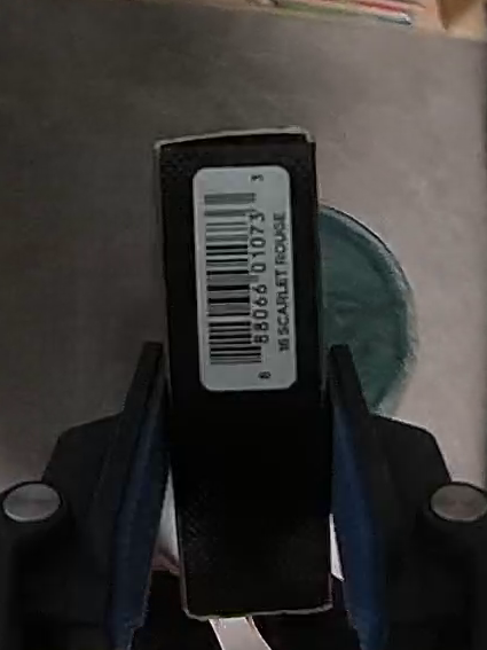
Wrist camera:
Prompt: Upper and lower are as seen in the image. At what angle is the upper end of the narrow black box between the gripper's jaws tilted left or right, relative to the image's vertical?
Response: Left by 3°

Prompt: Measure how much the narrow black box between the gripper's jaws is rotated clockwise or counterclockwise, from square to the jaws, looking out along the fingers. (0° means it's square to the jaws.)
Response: Counterclockwise by 3°

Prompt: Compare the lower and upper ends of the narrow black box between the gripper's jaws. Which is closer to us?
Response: The upper end

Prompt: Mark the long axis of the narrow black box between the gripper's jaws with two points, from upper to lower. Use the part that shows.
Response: <236, 134> and <260, 614>

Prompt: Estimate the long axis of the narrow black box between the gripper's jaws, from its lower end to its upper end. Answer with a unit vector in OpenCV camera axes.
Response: [-0.05, -0.97, -0.23]

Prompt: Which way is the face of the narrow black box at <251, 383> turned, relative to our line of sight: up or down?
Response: Down

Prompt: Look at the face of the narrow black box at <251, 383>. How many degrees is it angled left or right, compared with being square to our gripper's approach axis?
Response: Right by 1°

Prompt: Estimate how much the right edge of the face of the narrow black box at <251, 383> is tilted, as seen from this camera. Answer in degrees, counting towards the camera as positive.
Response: -2

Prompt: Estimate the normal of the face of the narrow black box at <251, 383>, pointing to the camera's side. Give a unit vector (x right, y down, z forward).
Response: [0.03, 0.23, -0.97]

